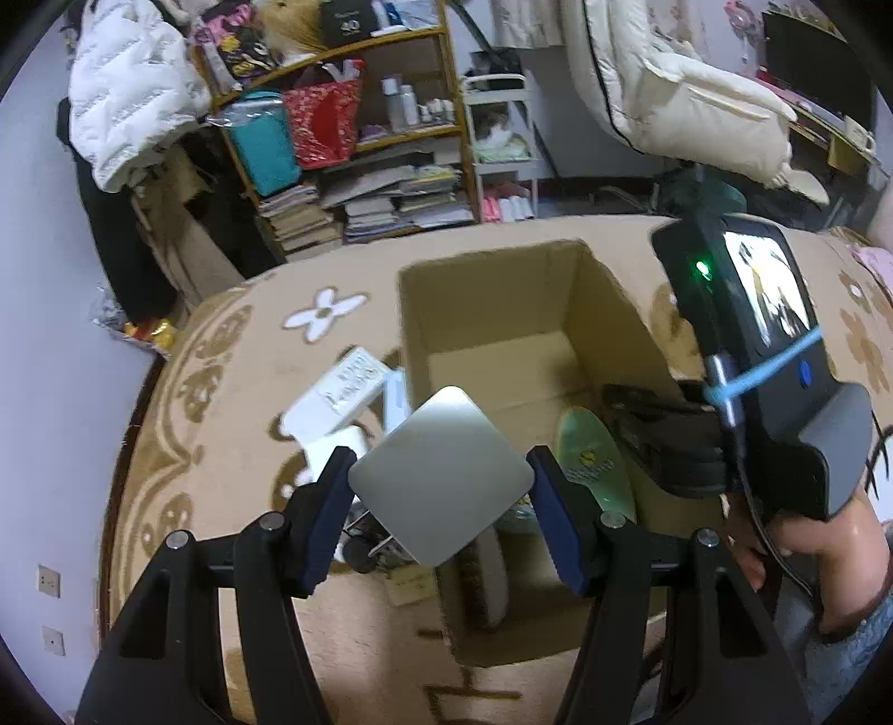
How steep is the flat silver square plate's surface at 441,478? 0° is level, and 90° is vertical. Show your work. Normal (right, down, forward): x=-0.02, y=-0.23, z=-0.97
Up: x=-0.15, y=-0.61, z=-0.78
Result: 26 deg
